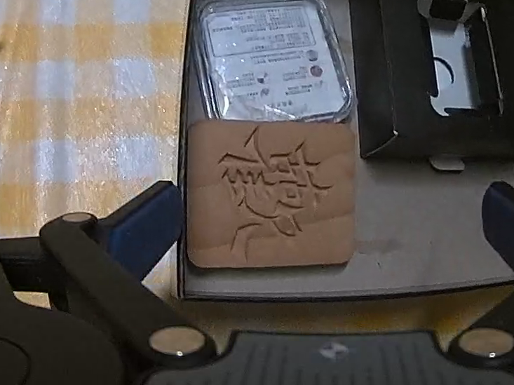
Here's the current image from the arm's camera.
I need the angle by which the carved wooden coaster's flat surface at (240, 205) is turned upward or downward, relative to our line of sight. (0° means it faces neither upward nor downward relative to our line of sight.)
Down by 2 degrees.
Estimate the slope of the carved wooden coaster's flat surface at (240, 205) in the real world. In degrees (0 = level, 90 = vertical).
5 degrees.
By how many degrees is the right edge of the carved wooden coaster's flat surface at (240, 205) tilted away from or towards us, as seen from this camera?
Away by 10 degrees.
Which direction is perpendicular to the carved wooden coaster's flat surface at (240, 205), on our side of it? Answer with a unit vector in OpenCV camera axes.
[0.21, 0.01, -0.98]
